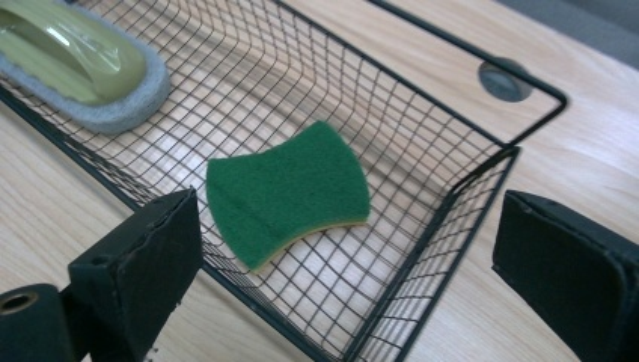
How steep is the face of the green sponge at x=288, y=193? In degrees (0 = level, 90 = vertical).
4°
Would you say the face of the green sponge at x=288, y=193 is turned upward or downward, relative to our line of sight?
upward
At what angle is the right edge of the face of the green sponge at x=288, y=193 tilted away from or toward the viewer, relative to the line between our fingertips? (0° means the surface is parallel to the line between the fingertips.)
away from the viewer by 2°
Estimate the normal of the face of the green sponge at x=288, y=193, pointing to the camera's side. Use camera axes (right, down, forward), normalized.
[0.04, -0.31, -0.95]
